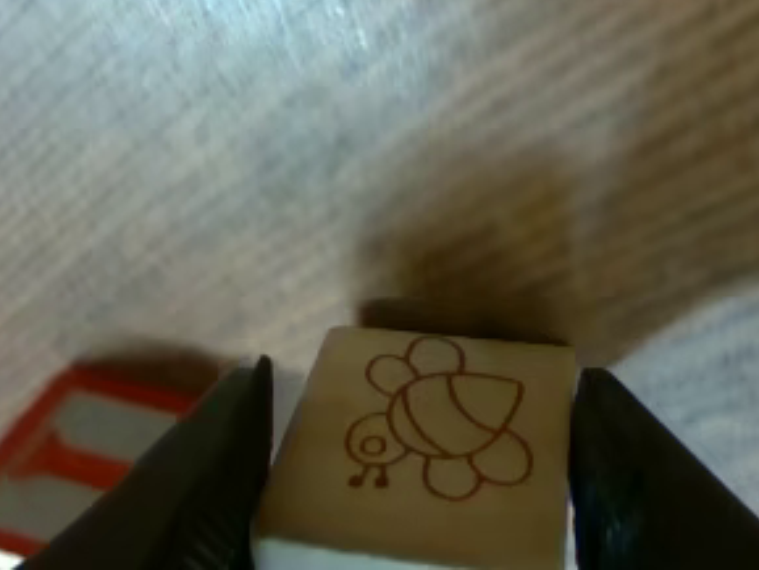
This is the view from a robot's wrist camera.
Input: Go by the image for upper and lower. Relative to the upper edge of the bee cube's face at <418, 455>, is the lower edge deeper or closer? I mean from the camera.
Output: closer
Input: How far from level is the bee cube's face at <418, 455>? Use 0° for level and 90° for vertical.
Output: 88°
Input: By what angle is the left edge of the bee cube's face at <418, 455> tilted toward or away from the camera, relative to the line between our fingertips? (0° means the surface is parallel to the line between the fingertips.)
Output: toward by 2°
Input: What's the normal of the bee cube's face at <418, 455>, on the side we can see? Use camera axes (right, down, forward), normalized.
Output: (0.00, -0.72, -0.69)
